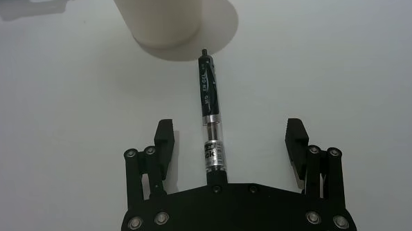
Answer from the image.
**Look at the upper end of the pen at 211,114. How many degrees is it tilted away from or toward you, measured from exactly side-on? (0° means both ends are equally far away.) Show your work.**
Ends: upper 204,49; lower 218,184
Axis, lower to upper (right, down, forward): [-0.08, -0.91, 0.41]
Result: 26 deg away

